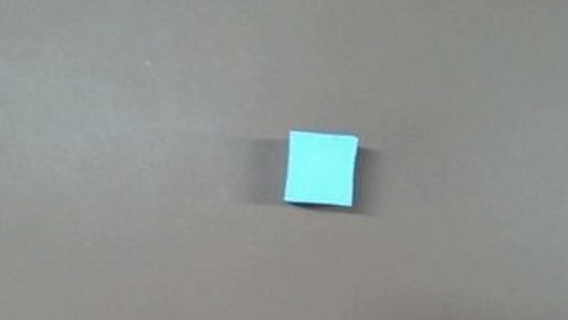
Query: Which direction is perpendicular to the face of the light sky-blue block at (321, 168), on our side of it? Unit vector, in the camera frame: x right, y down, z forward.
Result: x=0.00, y=-0.10, z=-1.00
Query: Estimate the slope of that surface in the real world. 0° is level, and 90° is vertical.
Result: 1°
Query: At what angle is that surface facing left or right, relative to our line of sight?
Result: 3° right
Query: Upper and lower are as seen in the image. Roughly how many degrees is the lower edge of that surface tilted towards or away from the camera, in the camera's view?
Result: 5° towards
